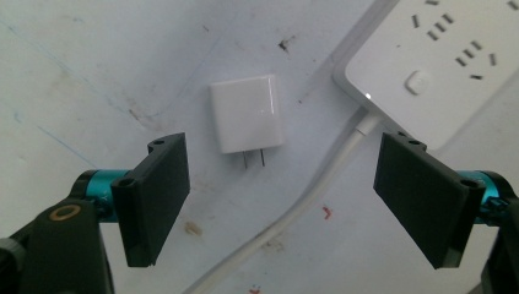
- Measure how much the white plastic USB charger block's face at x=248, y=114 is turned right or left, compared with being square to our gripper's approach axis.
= Left by 2°
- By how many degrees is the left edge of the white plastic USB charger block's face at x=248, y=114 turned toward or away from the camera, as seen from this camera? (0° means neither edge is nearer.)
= Away by 4°
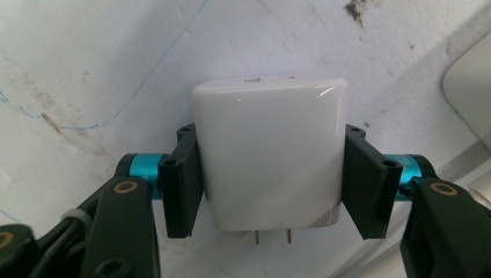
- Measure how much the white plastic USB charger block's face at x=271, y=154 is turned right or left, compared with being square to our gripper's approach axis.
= Left by 1°
